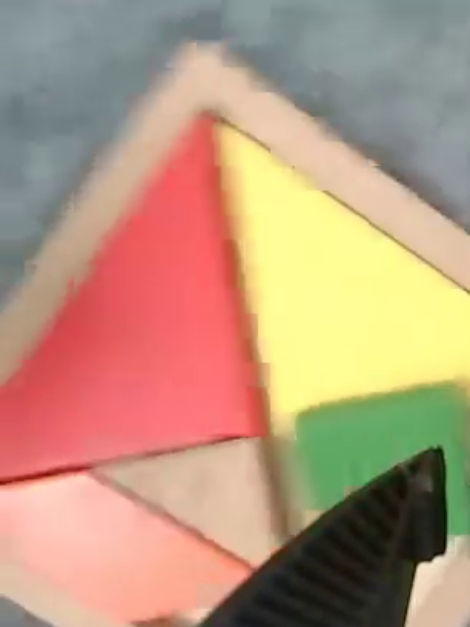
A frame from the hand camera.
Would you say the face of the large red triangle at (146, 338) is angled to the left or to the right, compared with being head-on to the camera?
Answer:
Left.
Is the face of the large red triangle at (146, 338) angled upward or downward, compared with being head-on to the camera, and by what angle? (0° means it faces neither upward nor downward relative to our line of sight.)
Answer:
Down by 3°.
